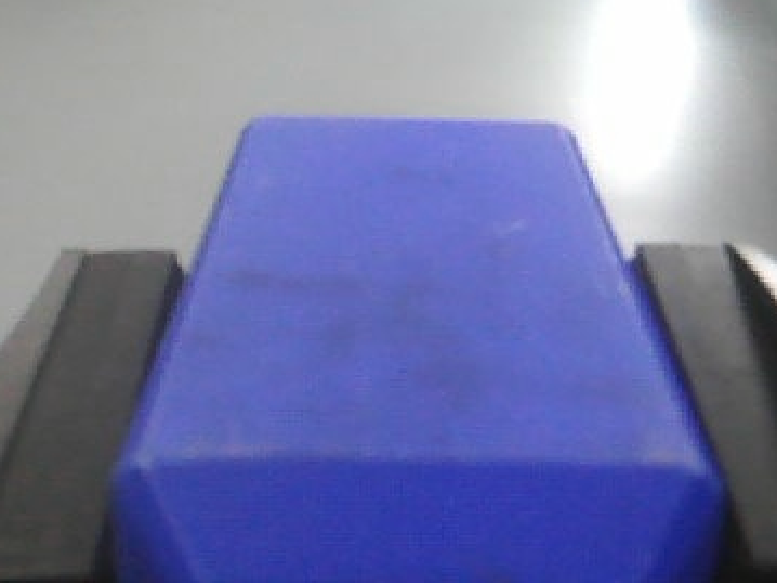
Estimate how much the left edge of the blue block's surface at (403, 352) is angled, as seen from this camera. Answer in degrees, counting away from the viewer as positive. -1
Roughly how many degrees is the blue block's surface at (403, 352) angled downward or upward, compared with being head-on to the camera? 50° upward
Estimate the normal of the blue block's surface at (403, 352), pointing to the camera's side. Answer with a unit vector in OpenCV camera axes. [0.00, -0.80, -0.60]
